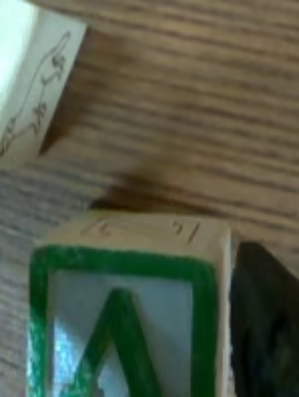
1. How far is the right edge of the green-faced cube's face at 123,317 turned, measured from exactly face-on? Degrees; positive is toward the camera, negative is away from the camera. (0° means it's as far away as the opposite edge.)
11
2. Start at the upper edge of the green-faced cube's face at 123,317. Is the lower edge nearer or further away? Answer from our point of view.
Further away.
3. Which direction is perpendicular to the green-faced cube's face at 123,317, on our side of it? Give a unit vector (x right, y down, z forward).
x=-0.13, y=0.17, z=-0.98
